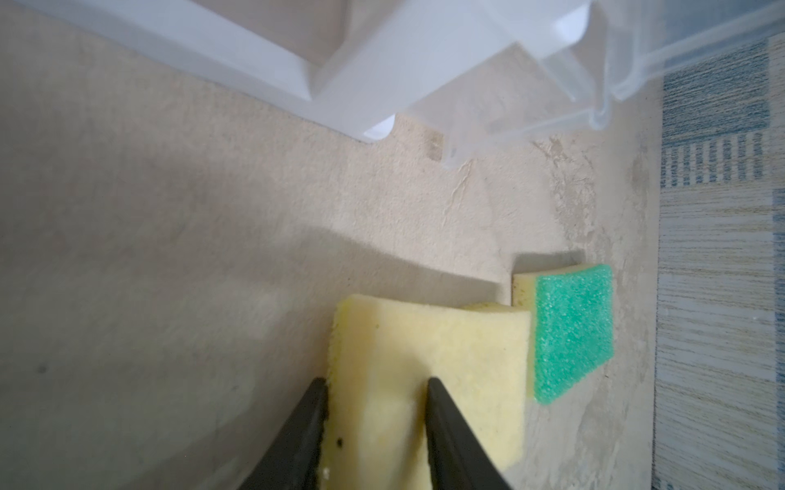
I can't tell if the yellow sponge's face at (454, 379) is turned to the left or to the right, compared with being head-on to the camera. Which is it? to the right
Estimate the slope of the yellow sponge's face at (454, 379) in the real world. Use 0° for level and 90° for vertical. 2°
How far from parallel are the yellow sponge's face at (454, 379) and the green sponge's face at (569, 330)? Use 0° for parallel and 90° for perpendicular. 3°
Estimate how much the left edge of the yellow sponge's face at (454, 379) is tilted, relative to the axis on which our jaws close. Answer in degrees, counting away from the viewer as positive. -38
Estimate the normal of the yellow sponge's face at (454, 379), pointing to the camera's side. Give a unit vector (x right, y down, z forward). (0.65, 0.00, -0.76)
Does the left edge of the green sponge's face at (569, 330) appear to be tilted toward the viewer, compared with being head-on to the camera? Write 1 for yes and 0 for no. 1
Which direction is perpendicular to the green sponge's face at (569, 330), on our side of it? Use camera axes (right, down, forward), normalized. (0.60, 0.00, -0.80)
